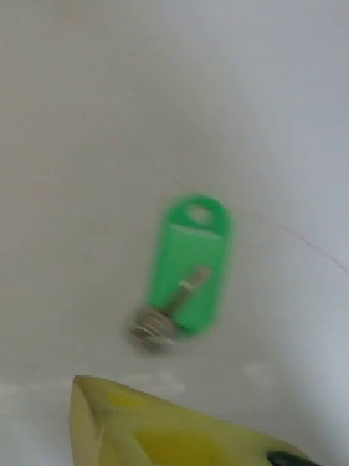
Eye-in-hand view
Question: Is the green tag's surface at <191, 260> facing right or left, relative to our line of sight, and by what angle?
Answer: 8° right

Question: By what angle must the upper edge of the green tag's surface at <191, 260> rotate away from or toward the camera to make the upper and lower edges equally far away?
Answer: Turn it 8° away from the camera

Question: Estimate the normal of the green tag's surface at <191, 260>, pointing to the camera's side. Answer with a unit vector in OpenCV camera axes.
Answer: (0.11, 0.09, -0.99)

